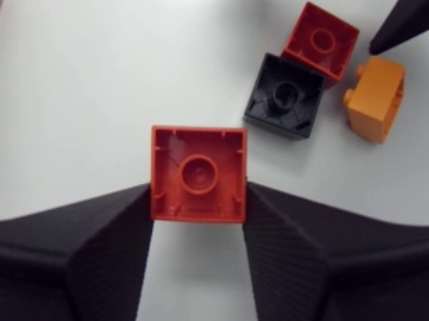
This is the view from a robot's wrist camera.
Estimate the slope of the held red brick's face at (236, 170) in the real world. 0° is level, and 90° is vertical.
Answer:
1 degree
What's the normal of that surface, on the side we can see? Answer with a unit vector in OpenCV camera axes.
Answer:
x=-0.01, y=-0.03, z=-1.00
